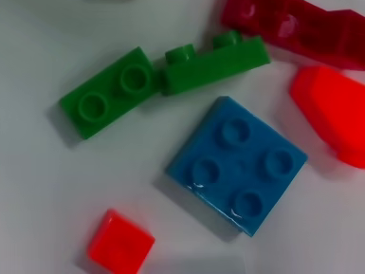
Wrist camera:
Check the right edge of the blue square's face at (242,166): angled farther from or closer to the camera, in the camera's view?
farther

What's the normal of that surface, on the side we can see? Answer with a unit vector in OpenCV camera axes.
[0.18, 0.02, -0.98]

